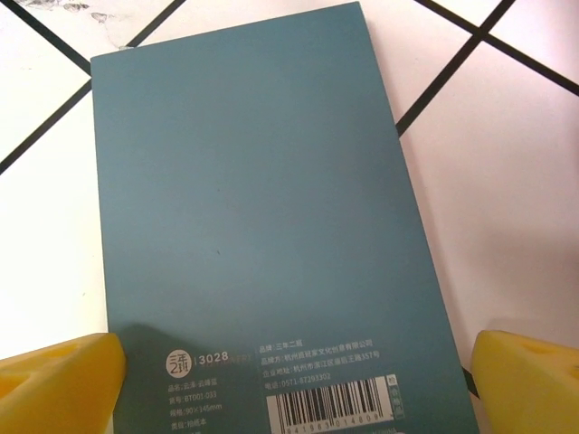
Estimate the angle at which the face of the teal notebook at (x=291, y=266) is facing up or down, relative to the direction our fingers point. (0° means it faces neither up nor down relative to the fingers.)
up by 39 degrees
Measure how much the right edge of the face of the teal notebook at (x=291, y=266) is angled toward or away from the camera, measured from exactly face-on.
toward the camera by 1 degree
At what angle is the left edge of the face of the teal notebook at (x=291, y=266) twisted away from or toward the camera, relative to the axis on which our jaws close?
away from the camera by 1 degree
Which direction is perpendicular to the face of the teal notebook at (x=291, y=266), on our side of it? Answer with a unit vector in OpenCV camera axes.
[-0.03, -0.24, -0.97]
